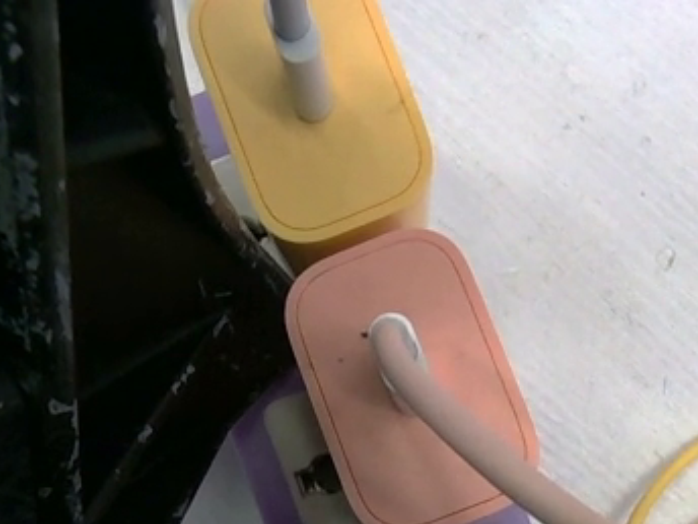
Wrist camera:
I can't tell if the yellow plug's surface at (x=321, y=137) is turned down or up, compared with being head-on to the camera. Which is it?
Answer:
up
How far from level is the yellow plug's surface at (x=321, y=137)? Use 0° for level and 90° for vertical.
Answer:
3 deg
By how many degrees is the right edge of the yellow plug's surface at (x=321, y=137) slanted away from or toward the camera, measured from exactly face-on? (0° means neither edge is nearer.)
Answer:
7 deg toward the camera
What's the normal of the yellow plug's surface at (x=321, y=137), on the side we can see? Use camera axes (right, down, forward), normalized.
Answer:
x=-0.09, y=-0.26, z=-0.96
